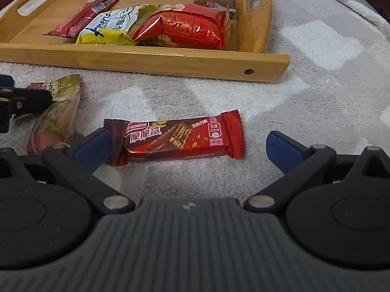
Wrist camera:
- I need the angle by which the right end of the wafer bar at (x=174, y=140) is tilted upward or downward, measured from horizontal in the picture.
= Upward by 5°
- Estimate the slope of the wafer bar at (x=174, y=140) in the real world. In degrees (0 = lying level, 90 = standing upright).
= 1°
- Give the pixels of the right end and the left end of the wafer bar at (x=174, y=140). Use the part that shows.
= (x=243, y=132) and (x=105, y=144)
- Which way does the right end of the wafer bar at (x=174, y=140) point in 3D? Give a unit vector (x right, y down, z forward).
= (1.00, -0.10, 0.01)
